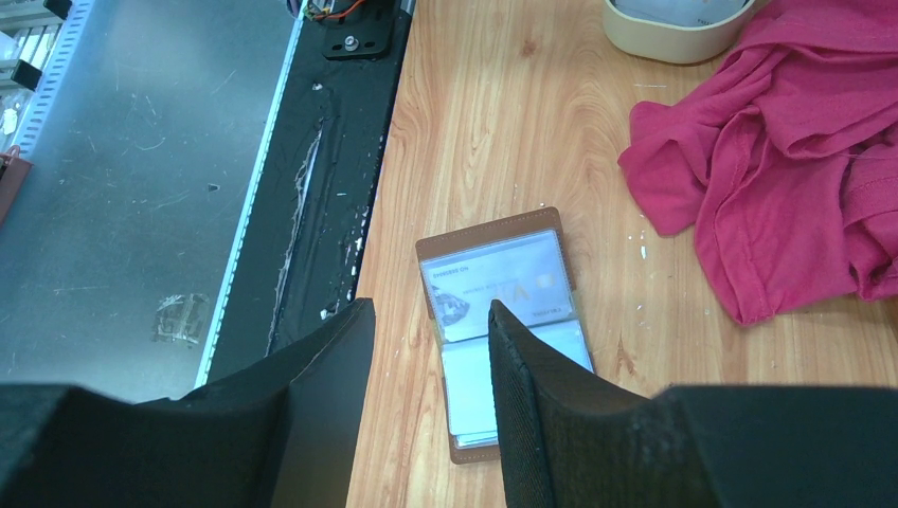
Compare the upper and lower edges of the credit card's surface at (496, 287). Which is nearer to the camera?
Upper
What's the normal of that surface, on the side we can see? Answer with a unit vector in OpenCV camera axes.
[-0.14, 0.17, -0.97]
